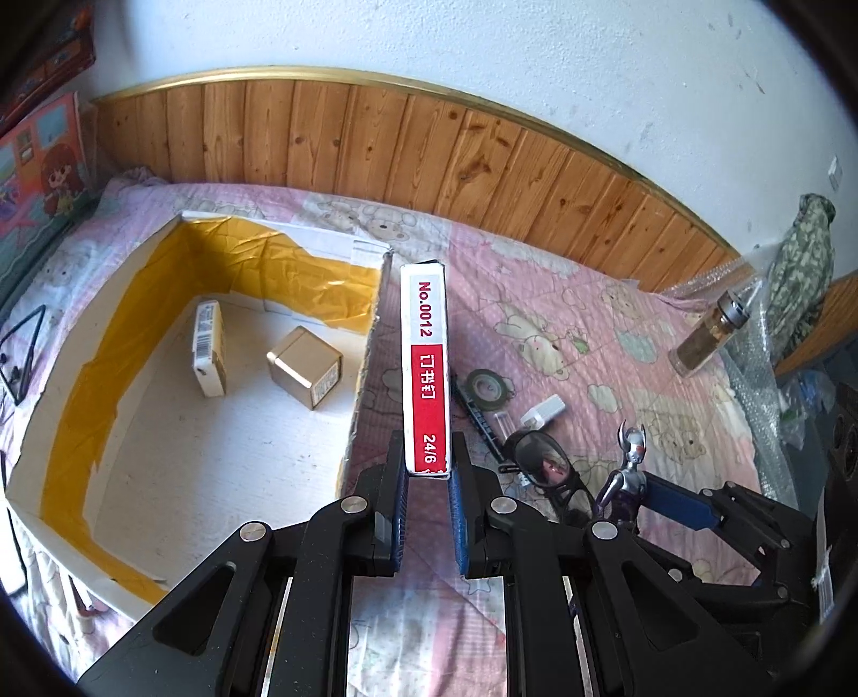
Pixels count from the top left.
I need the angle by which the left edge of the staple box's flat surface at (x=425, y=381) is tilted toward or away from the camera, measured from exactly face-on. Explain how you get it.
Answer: Normal (right, down, forward): x=-0.04, y=-0.15, z=-0.99
Result: Away by 3 degrees
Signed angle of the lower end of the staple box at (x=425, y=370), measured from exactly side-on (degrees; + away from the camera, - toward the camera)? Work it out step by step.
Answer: Ends: lower (x=427, y=480); upper (x=423, y=261)
Axis, upper to lower (right, down, forward): x=0.02, y=0.99, z=-0.15
Result: -6
